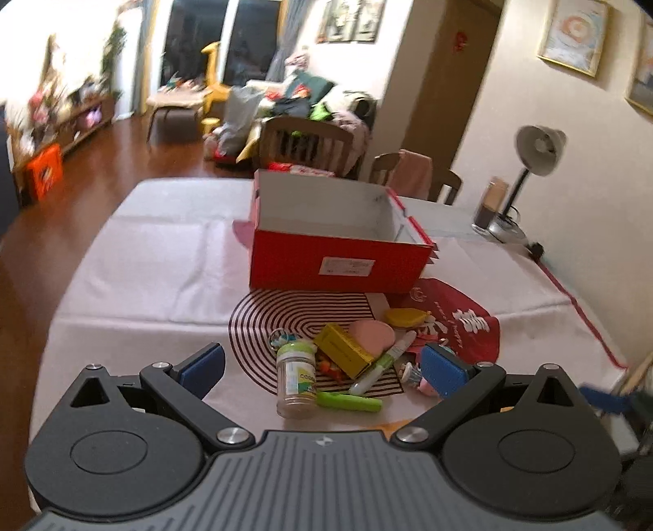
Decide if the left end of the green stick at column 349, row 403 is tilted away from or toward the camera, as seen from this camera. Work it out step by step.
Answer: Ends: left column 316, row 398; right column 382, row 406
Axis, right to left (right, down, forward): [-0.98, -0.20, -0.07]
Result: toward the camera
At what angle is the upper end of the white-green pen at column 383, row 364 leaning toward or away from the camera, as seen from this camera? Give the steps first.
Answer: Ends: upper column 414, row 331; lower column 351, row 395
Axis, lower to upper (right, down, forward): [0.67, -0.36, 0.65]
Result: away from the camera by 39°
